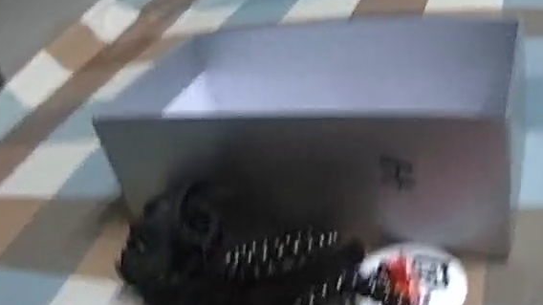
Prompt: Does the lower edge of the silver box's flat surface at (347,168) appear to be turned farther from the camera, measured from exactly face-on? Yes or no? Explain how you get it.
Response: Normal (right, down, forward): [-0.40, 0.54, -0.74]
Result: Yes.

